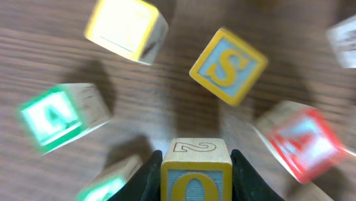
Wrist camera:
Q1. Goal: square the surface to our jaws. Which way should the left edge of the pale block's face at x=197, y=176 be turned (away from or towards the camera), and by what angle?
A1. turn it towards the camera by 2 degrees

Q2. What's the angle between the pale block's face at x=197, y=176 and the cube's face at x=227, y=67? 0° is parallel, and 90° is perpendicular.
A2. 10 degrees

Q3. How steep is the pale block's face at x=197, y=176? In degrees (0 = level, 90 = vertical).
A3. 10 degrees

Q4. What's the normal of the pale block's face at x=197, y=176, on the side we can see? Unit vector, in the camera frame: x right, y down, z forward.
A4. (-0.11, -0.08, -0.99)

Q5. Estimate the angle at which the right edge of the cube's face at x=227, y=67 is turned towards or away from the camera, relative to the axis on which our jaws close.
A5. towards the camera by 4 degrees

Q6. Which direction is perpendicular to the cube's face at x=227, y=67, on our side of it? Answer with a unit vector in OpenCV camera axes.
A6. (-0.14, 0.10, -0.99)

